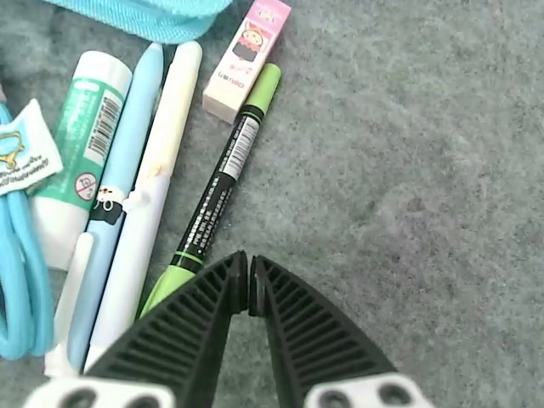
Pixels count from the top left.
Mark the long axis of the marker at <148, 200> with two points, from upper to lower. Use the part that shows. <192, 40> and <100, 372>
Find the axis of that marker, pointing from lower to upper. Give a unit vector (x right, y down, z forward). x=0.18, y=-0.95, z=0.26
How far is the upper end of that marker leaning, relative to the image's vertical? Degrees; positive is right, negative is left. 15
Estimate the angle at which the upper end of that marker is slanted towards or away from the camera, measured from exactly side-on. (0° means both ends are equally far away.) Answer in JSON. {"direction": "away", "degrees": 14}
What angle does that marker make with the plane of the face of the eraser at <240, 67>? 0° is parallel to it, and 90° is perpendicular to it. 1 degree
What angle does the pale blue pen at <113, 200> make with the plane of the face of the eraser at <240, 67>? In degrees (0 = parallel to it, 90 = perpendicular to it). 1 degree
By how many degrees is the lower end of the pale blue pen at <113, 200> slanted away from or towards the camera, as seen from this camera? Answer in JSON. {"direction": "towards", "degrees": 15}
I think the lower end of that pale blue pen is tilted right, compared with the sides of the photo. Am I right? nope
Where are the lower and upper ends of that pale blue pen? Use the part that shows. <69, 370> and <155, 43>
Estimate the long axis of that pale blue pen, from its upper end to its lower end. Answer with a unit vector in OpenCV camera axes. x=-0.13, y=0.95, z=-0.29
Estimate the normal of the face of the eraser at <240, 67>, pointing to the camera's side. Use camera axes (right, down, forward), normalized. x=0.23, y=-0.23, z=-0.95
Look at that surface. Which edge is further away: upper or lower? upper
